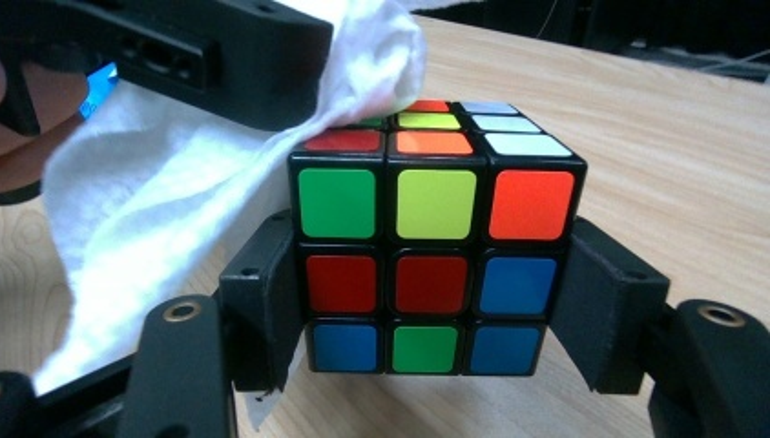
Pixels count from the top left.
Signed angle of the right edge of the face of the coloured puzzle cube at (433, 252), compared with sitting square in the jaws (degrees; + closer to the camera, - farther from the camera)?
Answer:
1
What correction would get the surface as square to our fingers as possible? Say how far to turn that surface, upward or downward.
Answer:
Turn it 7° up
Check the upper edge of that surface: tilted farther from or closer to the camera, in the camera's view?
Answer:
Closer
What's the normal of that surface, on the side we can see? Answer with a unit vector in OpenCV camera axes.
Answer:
(-0.01, 0.41, -0.91)
